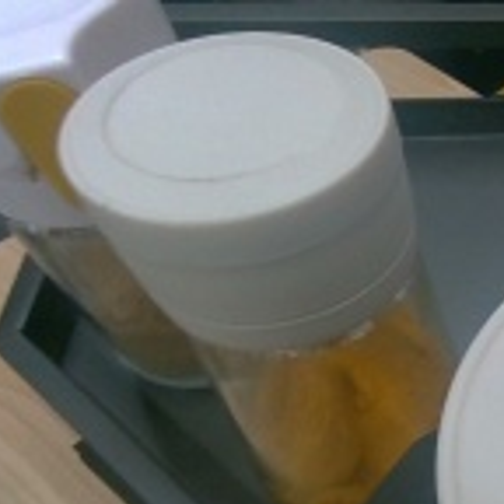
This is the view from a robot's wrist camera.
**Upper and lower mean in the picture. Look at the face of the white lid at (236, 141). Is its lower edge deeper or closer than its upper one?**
Closer.

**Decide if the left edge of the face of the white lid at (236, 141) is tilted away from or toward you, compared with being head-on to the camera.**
Away.

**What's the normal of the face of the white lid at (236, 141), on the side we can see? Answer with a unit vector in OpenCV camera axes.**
x=-0.31, y=-0.67, z=-0.68

